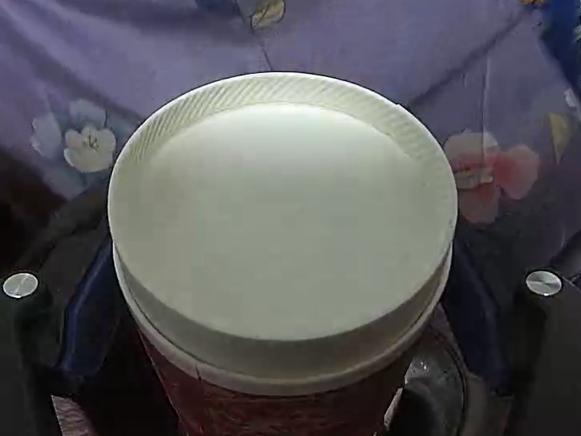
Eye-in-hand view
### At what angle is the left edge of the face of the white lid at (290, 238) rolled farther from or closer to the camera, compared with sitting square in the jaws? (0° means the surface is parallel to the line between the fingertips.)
2° farther.

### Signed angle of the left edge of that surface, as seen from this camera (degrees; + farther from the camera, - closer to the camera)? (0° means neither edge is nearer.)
0

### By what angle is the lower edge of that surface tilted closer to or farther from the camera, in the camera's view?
30° closer.

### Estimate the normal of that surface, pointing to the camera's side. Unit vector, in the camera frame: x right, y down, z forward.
[-0.01, -0.54, -0.84]

